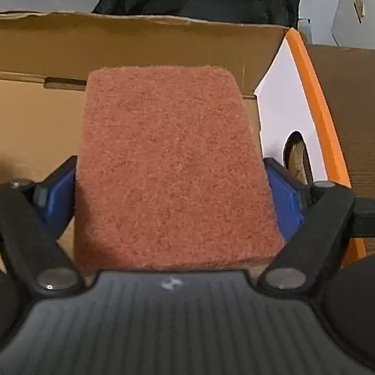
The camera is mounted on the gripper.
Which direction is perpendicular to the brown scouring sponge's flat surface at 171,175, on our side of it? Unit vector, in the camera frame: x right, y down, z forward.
(0.08, -0.57, -0.82)
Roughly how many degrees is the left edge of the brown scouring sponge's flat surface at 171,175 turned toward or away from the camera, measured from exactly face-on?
toward by 4°
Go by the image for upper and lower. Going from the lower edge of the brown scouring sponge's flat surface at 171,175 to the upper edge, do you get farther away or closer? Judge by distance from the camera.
farther away
